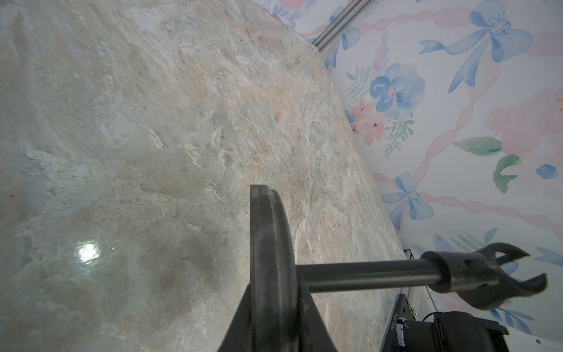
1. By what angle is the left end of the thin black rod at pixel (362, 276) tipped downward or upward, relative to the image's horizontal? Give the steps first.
Ends: left (297, 280); right (444, 272)
Result: 3 deg downward
